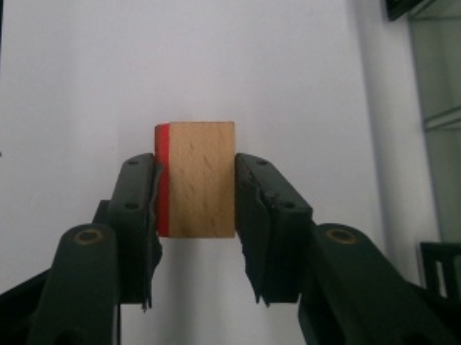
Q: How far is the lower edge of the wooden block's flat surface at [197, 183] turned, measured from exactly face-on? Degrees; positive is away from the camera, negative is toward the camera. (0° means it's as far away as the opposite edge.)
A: 5
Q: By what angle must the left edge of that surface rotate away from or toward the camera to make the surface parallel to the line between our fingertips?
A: 0 degrees
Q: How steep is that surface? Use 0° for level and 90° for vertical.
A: 9 degrees
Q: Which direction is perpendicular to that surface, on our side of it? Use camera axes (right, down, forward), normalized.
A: (0.20, 0.06, -0.98)
